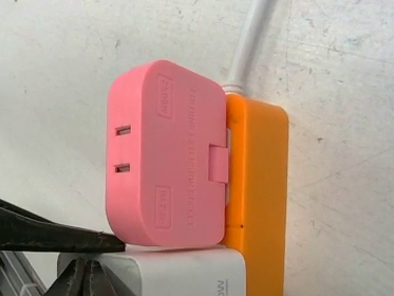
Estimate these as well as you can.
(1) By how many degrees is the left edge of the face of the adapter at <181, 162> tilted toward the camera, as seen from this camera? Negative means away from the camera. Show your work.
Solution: Normal (right, down, forward): (0.77, -0.13, -0.63)
Result: 49
